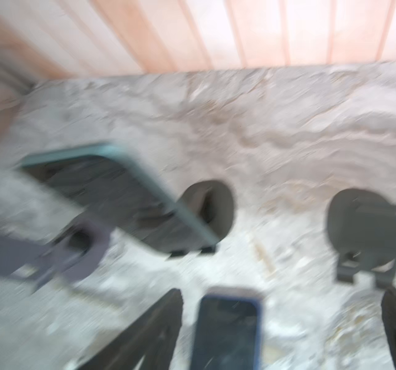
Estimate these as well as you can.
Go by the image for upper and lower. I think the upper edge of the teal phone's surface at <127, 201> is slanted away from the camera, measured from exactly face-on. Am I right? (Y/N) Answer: N
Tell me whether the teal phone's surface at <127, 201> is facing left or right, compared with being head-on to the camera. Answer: Left.
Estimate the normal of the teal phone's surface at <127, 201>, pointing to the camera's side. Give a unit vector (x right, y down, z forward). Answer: x=-0.19, y=0.80, z=-0.56
